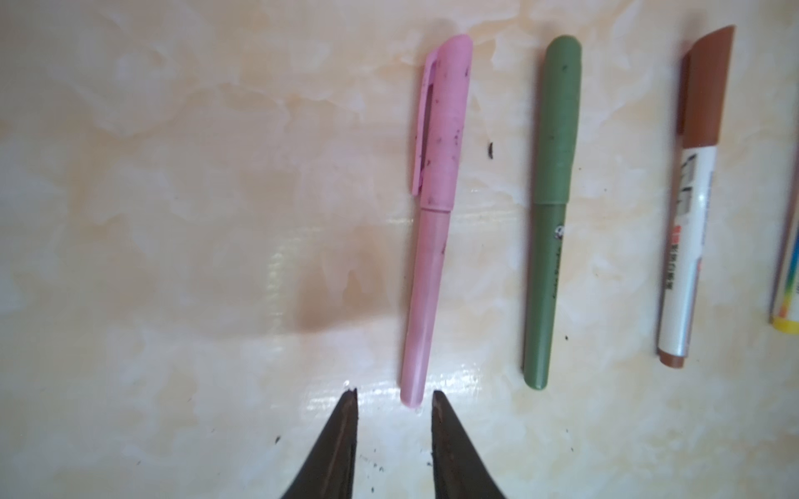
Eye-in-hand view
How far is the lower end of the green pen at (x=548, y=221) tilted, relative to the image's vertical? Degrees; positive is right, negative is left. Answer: -5
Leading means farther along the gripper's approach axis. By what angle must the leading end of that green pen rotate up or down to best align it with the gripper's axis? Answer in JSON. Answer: {"turn": "down", "degrees": 74}
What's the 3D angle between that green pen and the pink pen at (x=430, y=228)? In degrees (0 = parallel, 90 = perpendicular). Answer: 6°
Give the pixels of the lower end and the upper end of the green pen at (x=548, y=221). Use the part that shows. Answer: (x=533, y=388) and (x=565, y=35)
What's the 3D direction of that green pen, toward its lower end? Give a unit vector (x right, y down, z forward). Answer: [0.01, 0.98, 0.21]
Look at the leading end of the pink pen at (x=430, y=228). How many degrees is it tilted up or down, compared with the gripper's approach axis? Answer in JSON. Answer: {"direction": "up", "degrees": 73}
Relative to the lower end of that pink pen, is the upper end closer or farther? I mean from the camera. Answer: Closer
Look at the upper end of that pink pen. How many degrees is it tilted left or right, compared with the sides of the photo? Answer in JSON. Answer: {"direction": "right", "degrees": 6}
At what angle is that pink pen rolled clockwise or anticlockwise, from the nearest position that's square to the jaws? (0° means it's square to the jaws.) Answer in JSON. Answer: {"direction": "clockwise", "degrees": 5}
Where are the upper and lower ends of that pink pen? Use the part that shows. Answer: (x=450, y=34) and (x=412, y=407)
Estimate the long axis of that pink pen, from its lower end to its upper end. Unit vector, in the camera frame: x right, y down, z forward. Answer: [0.09, -0.98, -0.18]
